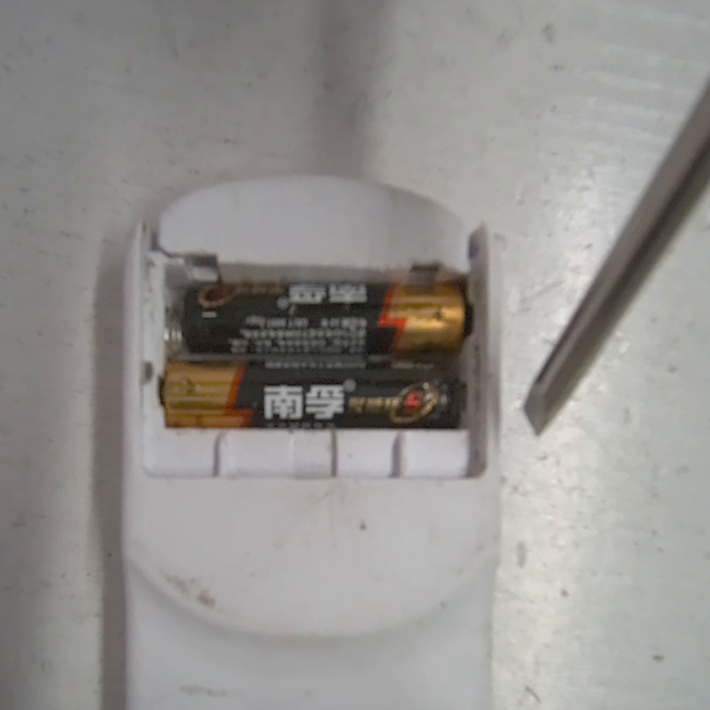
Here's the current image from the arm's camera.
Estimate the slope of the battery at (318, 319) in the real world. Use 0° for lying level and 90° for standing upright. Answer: 2°
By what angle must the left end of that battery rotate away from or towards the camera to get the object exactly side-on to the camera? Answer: Turn it away from the camera by 2°
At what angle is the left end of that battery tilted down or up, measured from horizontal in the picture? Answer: 0°
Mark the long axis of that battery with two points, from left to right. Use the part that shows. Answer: (172, 319) and (470, 320)
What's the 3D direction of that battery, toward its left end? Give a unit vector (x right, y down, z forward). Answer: [-1.00, -0.01, -0.09]
